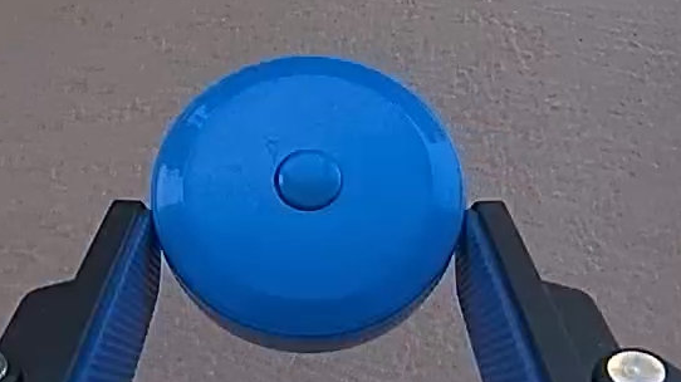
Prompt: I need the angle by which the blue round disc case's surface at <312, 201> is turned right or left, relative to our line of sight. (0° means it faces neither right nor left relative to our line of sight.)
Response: 0 deg

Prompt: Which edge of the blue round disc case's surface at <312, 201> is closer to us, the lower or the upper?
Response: The lower edge

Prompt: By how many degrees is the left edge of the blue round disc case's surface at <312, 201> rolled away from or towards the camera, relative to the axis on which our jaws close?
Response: Away from the camera by 1 deg

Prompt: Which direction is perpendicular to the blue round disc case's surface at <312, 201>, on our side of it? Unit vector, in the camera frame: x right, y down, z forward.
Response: x=0.03, y=-0.37, z=-0.93

